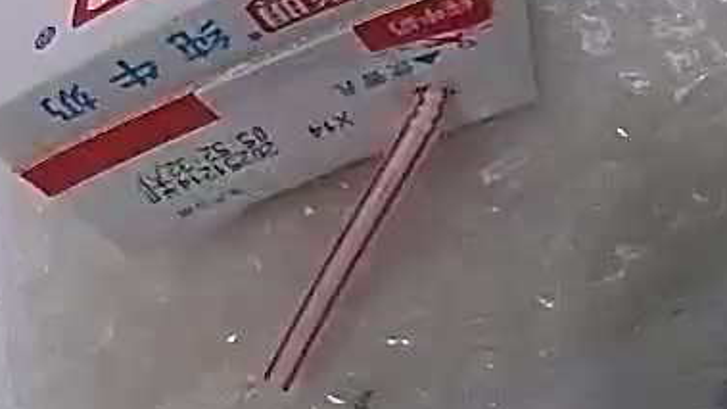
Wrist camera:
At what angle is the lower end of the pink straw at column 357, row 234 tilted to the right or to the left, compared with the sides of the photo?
30° left
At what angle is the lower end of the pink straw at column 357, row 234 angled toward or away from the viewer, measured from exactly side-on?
13° away
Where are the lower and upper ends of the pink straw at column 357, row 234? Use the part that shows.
column 274, row 384 and column 447, row 88
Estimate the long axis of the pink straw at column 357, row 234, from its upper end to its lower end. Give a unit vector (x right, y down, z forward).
[-0.50, 0.84, 0.19]
